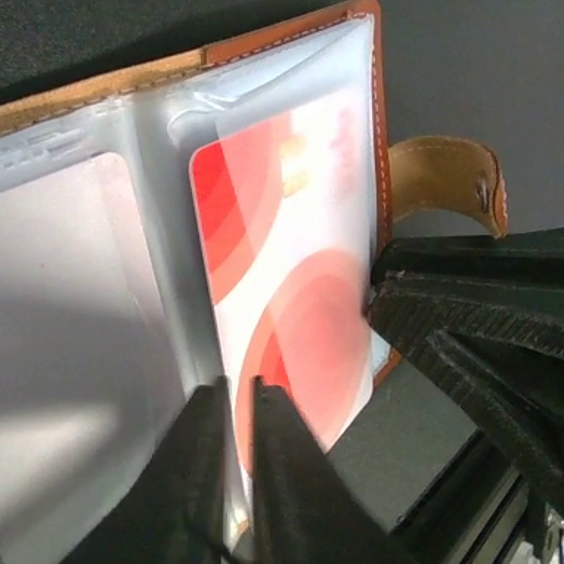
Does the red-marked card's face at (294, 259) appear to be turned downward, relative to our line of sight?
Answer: yes
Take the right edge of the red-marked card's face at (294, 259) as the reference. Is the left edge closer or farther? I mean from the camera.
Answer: closer
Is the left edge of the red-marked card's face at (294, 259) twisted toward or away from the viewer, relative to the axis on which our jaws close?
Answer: toward
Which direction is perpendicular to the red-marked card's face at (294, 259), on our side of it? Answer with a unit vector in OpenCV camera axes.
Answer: [0.79, 0.23, -0.57]
